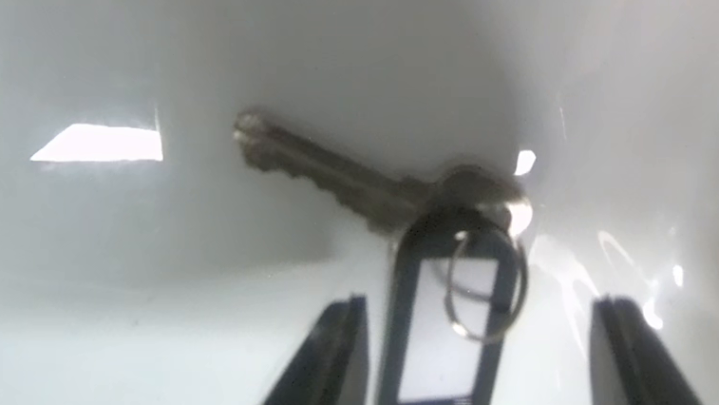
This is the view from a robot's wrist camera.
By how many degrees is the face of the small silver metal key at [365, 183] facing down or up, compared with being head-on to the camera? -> Down by 33°.
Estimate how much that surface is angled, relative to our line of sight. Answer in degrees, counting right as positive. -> 3
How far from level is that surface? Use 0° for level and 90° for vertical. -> 1°.
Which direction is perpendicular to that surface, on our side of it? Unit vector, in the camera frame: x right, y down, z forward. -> x=0.04, y=0.56, z=-0.83
